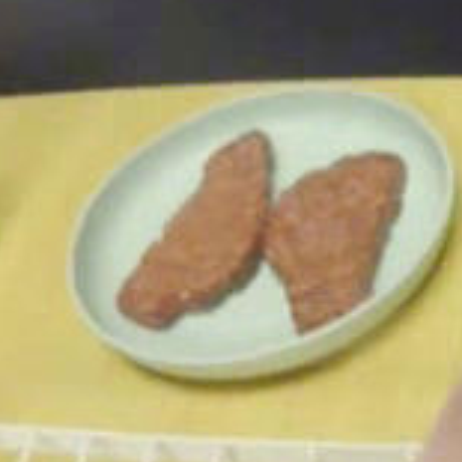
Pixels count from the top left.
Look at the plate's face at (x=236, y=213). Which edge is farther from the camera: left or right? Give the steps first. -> Normal (right, down, forward): x=-0.34, y=-0.70, z=-0.63
Result: the left edge
